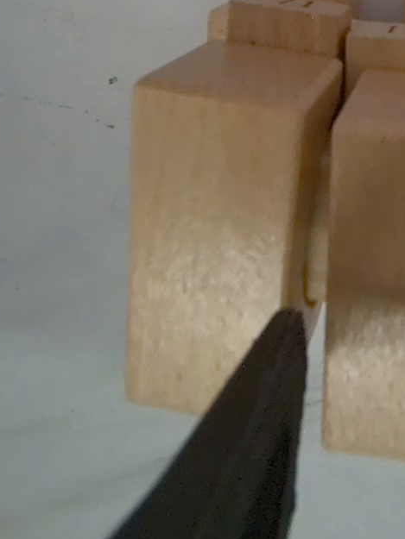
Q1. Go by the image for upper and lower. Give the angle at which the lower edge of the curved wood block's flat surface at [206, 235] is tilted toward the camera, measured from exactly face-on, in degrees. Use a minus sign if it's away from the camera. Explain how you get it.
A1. Normal (right, down, forward): (-0.41, 0.51, -0.75)
Result: -32

